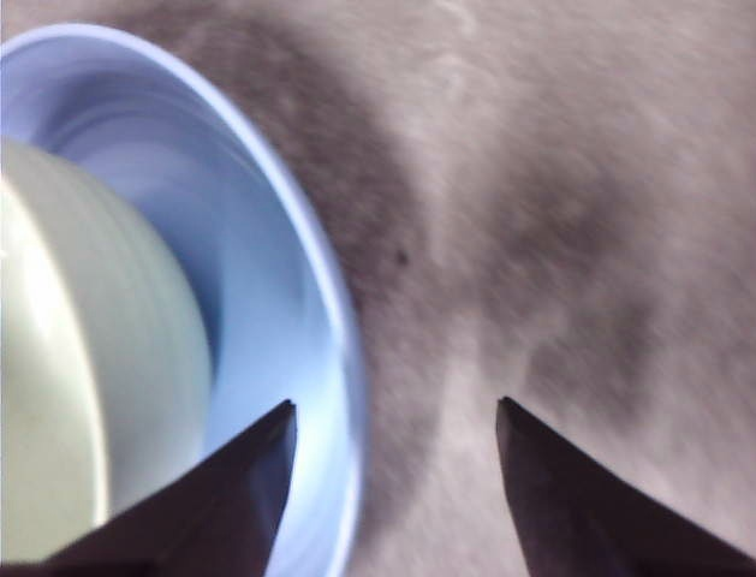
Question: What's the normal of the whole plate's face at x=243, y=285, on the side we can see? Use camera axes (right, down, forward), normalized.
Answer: (-0.47, 0.11, -0.87)

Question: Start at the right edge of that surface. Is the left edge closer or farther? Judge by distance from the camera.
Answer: Farther

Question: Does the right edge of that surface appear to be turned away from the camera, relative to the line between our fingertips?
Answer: No

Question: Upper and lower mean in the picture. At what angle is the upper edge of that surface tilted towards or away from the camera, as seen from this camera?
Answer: 8° towards

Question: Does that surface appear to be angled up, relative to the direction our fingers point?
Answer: Yes

